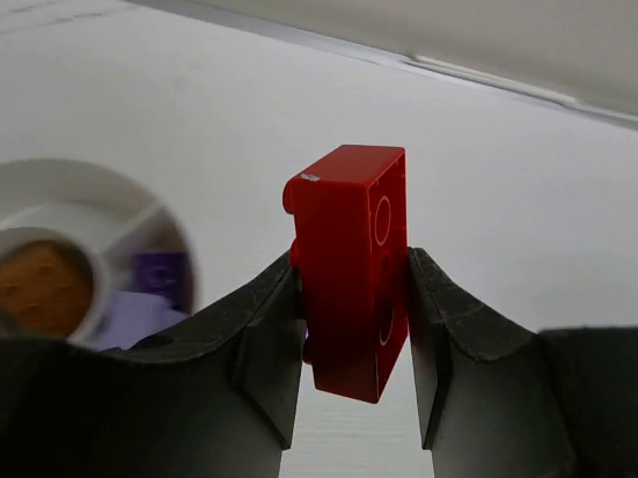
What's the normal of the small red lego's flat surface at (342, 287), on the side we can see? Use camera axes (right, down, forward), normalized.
(-0.37, 0.44, -0.82)
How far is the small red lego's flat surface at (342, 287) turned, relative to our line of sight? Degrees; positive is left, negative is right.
22
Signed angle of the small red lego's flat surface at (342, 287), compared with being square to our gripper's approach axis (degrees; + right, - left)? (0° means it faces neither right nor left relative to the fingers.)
-17
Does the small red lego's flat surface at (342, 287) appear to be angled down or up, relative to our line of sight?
down
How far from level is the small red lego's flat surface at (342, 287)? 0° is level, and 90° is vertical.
54°
